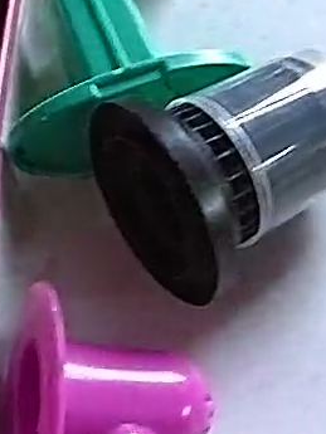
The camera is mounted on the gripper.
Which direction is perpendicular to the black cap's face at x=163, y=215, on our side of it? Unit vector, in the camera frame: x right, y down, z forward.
x=-0.77, y=0.43, z=-0.48
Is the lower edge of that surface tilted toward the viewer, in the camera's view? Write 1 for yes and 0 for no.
0
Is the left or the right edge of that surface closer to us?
Right.
